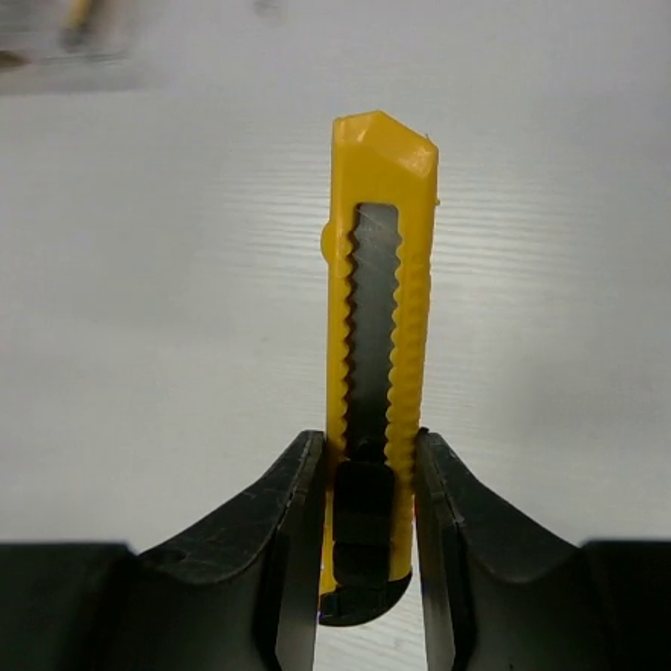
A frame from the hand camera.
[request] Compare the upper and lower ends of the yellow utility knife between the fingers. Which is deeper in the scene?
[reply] the lower end
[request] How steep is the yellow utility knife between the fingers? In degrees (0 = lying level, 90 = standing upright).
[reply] 19 deg
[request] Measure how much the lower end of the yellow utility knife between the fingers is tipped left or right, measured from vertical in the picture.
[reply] left by 2 deg
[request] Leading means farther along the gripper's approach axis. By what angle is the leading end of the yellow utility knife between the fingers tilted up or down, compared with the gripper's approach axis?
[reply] up by 58 deg
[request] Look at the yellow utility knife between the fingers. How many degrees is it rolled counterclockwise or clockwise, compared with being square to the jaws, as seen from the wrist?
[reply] clockwise by 3 deg
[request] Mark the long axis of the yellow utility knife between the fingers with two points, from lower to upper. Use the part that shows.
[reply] [367, 626] and [387, 111]
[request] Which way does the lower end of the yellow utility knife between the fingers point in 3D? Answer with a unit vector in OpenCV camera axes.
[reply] (-0.02, 0.97, 0.25)
